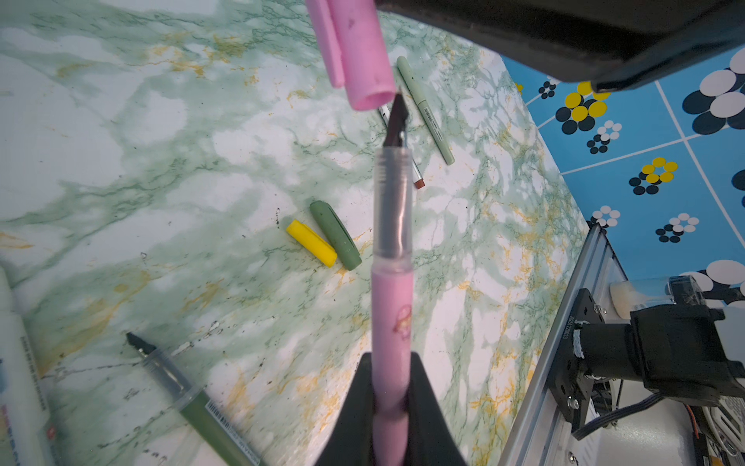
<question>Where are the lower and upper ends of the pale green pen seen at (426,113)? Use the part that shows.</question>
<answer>(452,163) and (398,57)</answer>
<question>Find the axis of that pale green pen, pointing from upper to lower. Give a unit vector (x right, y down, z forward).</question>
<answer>(0.48, 0.87, 0.05)</answer>
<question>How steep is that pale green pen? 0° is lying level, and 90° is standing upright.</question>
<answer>1°</answer>
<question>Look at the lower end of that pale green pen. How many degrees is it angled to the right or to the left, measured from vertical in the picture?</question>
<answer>27° right</answer>
